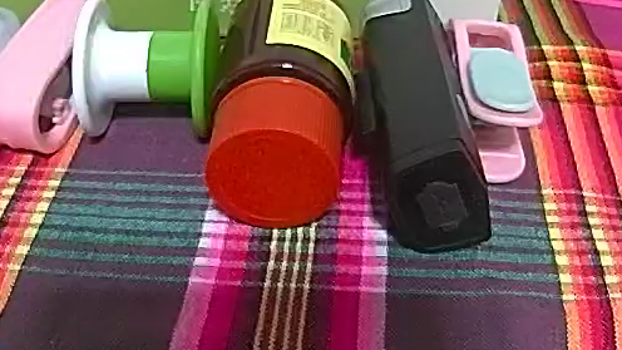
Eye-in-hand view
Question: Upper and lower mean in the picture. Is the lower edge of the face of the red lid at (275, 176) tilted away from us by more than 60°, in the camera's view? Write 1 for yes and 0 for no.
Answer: 0

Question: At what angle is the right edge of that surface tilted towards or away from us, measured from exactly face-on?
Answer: 5° towards us.

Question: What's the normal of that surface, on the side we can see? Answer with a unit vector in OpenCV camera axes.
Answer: x=-0.03, y=0.65, z=-0.76

